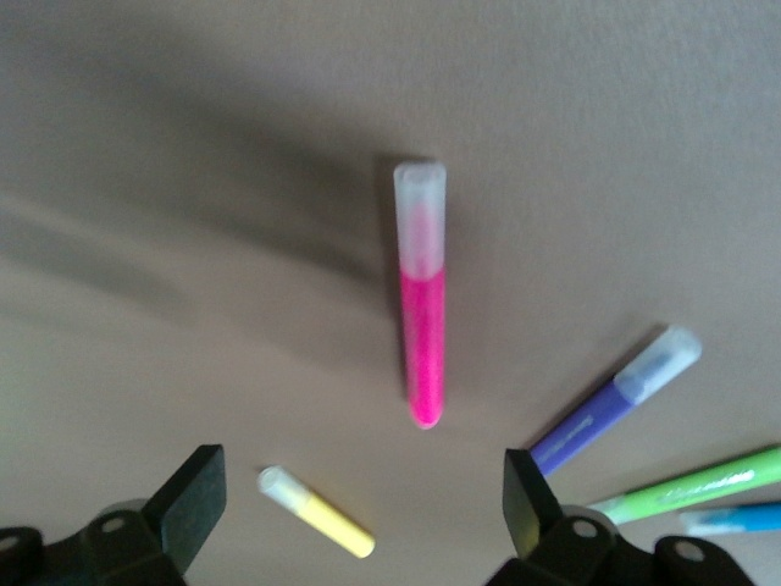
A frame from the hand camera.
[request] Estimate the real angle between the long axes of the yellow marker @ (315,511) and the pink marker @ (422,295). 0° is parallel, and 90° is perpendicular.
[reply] 21 deg
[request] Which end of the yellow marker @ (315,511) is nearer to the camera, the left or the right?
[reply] the left end
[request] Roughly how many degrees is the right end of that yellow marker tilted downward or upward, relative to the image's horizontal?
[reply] 36 deg downward
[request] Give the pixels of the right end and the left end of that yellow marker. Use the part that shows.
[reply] (371,552) and (261,472)
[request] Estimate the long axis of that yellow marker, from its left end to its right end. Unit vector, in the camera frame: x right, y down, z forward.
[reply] x=0.43, y=0.67, z=0.60
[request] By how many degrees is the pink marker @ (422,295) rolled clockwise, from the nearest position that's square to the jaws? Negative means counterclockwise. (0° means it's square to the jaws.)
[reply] -4
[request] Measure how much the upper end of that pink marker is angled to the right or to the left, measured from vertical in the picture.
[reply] 2 deg to the left
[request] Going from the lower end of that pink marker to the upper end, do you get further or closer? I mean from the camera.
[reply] closer
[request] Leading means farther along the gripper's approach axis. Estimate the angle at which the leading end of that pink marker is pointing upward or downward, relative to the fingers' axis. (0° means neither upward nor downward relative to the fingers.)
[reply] 52 deg downward
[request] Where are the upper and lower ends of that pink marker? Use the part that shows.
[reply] (417,162) and (427,427)
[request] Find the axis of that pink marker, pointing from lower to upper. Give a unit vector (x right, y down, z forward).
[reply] x=-0.07, y=-0.74, z=-0.67
